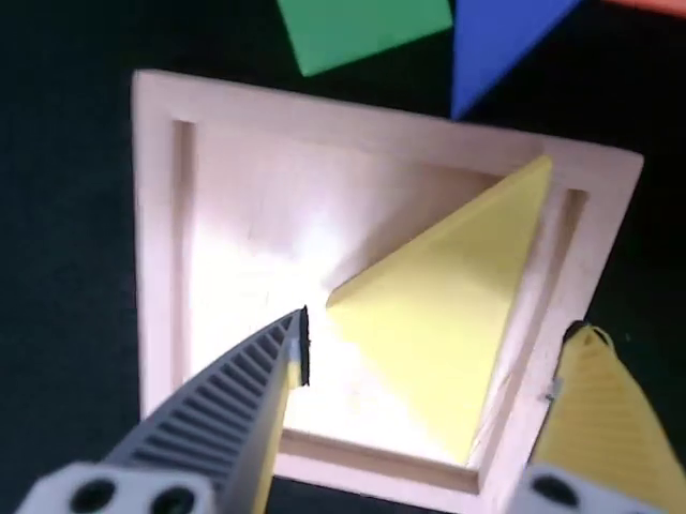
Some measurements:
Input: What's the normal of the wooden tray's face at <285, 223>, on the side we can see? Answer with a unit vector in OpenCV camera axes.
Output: x=-0.09, y=0.40, z=-0.91
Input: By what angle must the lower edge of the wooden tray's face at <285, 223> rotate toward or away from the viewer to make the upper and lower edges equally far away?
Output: Turn it 20 degrees toward the viewer.
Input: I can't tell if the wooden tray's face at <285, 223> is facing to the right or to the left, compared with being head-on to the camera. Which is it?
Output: Left.
